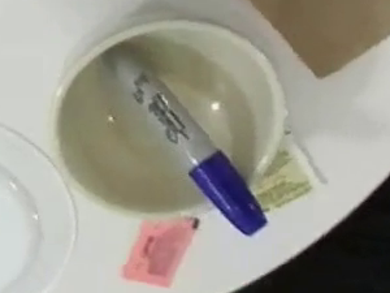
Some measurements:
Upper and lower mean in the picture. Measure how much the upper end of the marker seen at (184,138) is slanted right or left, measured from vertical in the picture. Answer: Left by 40°
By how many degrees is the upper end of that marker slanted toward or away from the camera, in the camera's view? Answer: Away from the camera by 2°
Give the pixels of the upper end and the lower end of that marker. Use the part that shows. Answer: (110,49) and (260,229)
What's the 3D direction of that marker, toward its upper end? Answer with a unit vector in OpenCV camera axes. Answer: (-0.62, -0.78, 0.02)
